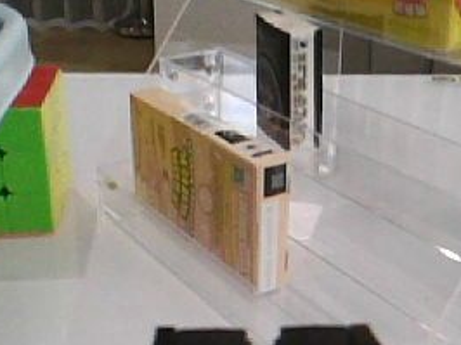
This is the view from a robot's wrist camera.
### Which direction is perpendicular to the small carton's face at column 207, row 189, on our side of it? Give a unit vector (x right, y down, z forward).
x=-0.82, y=0.24, z=-0.52

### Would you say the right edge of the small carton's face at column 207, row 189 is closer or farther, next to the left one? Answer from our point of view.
Closer

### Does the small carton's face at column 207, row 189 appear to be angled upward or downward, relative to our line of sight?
Down

